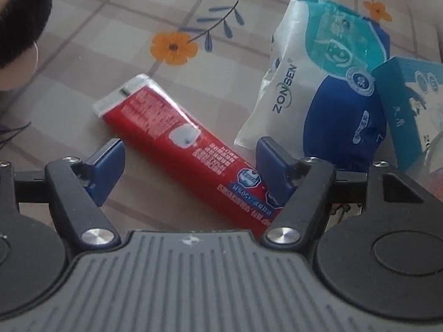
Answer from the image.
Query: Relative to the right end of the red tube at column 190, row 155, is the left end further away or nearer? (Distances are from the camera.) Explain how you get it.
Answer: Ends: left column 114, row 83; right column 270, row 223
Axis, right to left (right, down, forward): (-0.72, -0.62, 0.33)
Result: further away
